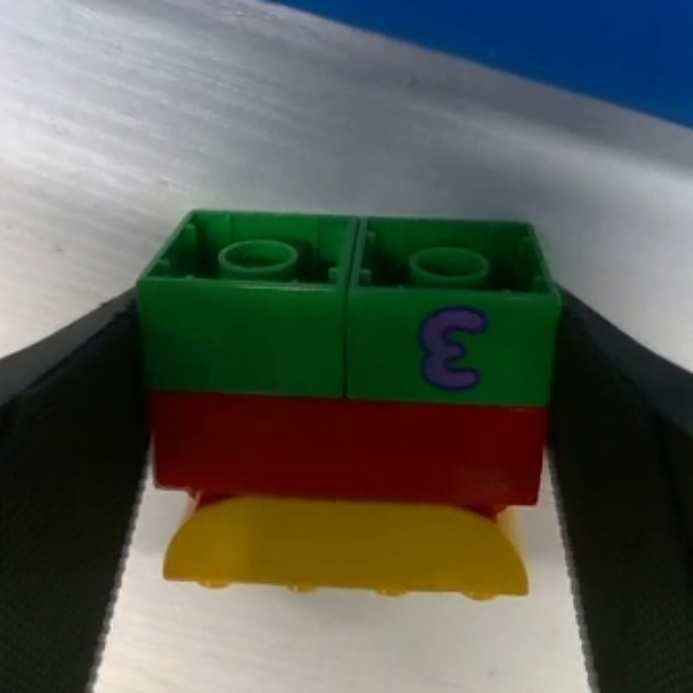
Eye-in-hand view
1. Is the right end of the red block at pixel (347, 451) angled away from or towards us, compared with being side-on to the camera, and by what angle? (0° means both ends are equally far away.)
Towards by 2°
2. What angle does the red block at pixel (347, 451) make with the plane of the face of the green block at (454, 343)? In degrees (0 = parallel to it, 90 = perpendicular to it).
1°
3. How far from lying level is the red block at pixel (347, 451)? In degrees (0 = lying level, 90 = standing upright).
1°
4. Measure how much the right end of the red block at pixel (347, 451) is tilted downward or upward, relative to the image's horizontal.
Down by 2°
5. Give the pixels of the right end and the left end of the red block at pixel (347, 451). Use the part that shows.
(546, 458) and (145, 442)
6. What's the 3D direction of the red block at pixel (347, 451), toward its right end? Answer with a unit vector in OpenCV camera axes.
[1.00, 0.04, -0.04]
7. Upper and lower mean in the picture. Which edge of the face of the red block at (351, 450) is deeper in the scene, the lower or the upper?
Lower
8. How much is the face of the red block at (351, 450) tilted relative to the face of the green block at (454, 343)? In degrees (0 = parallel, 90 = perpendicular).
2°
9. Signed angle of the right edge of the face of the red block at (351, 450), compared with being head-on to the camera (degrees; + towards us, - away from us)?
3
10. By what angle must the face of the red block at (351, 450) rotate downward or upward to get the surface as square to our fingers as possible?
Turn it down by 32°
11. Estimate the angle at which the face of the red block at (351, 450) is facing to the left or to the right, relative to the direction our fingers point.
Left by 1°
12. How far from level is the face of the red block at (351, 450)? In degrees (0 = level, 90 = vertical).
2°
